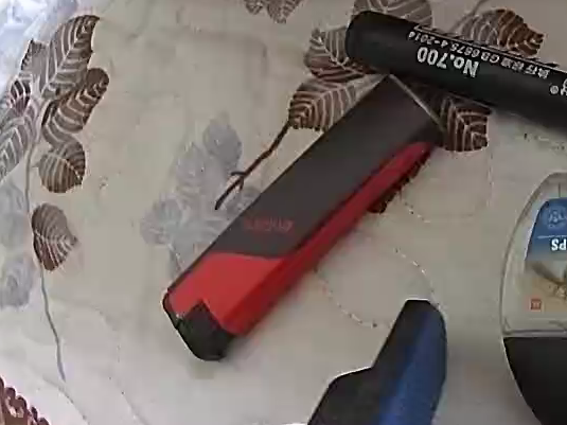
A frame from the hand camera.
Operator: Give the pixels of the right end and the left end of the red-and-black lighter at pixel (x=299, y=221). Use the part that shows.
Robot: (x=423, y=104) and (x=181, y=341)
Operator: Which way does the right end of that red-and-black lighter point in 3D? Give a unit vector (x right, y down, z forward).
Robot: [0.72, -0.68, -0.11]
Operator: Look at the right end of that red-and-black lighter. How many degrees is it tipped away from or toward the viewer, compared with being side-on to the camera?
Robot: 6° toward
